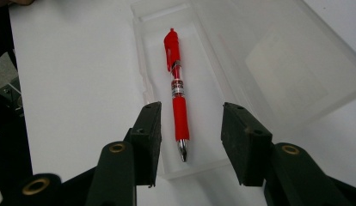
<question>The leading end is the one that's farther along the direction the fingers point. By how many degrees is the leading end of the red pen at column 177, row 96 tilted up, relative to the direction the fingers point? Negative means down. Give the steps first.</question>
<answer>Ends: upper column 169, row 28; lower column 185, row 161
Axis, lower to upper (right, down, forward): (-0.10, -0.87, 0.48)
Fingers: (-0.03, -0.31, 0.95)
Result: 43</answer>
